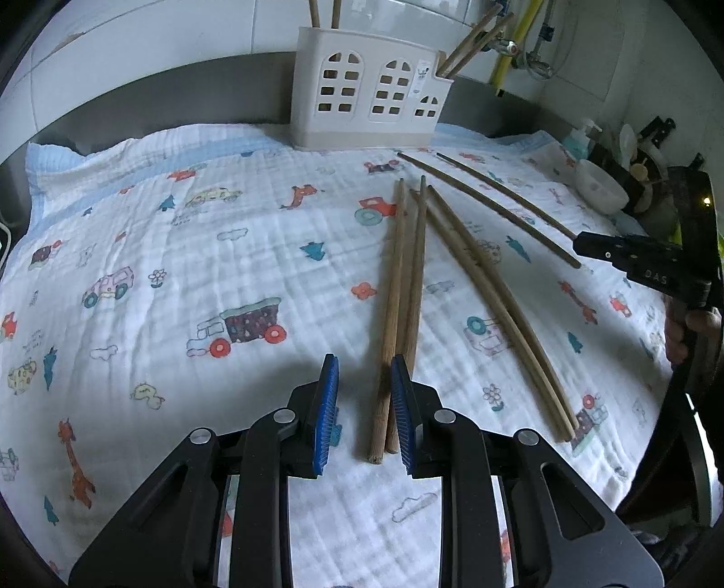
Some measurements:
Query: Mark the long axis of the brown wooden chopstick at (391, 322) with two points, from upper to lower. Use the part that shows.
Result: (402, 178) and (374, 464)
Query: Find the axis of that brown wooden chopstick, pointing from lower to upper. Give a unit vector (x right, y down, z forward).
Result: x=0.14, y=-0.77, z=0.62
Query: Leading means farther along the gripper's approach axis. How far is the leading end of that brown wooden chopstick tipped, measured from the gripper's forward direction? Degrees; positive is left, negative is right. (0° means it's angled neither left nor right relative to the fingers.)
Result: -10
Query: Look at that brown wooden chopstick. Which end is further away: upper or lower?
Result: upper
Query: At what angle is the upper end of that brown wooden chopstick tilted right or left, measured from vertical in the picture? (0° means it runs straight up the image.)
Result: 6° right
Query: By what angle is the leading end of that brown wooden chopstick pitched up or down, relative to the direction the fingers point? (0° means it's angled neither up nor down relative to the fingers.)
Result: 36° up
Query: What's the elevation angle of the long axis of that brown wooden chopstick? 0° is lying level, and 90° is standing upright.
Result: 1°
